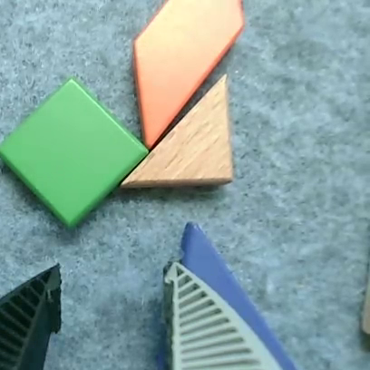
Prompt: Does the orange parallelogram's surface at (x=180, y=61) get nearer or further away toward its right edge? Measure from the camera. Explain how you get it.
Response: Normal (right, down, forward): (0.19, -0.14, -0.97)
Result: Further away

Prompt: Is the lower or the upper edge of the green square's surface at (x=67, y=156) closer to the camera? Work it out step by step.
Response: Normal (right, down, forward): (0.21, -0.18, -0.96)
Result: The lower edge

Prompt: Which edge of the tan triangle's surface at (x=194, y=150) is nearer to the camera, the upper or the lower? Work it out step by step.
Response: Normal (right, down, forward): (0.22, -0.18, -0.96)
Result: The lower edge

